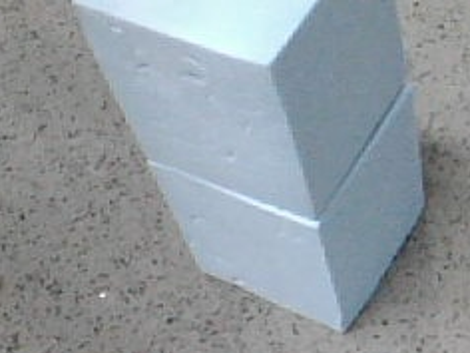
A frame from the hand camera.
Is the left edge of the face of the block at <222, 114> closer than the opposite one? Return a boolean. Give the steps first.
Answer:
Normal (right, down, forward): [-0.50, 0.74, -0.45]
Result: False
